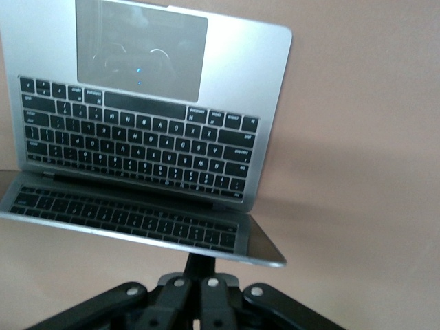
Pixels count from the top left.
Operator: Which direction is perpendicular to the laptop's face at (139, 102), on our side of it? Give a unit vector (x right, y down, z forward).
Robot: [-0.09, 0.33, -0.94]
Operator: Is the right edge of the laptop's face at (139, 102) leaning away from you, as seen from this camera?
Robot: No
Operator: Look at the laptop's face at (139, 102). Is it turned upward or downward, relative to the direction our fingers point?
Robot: Down
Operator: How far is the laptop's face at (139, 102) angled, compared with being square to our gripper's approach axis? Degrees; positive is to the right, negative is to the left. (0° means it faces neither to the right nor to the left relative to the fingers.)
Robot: -6
